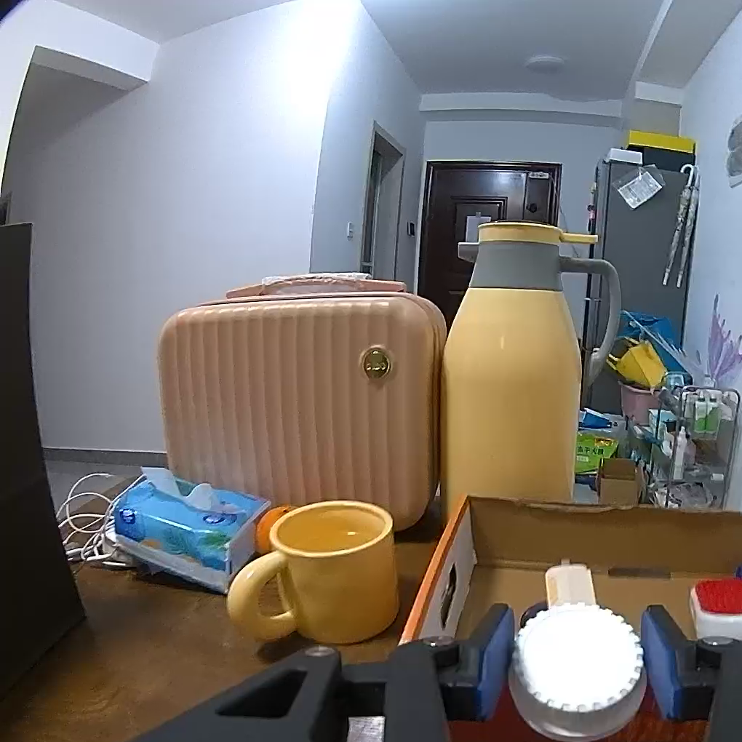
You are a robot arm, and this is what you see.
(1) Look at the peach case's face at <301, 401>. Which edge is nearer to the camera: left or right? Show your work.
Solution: Normal (right, down, forward): x=-0.26, y=0.14, z=-0.96
Result: Right.
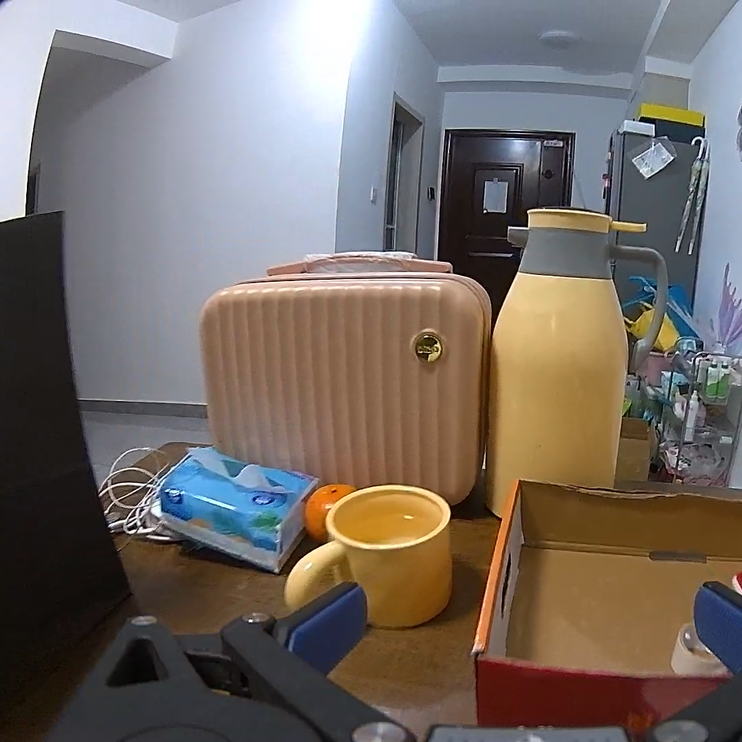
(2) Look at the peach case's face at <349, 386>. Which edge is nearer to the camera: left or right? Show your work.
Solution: Normal (right, down, forward): x=-0.29, y=0.23, z=-0.93
Result: Right.
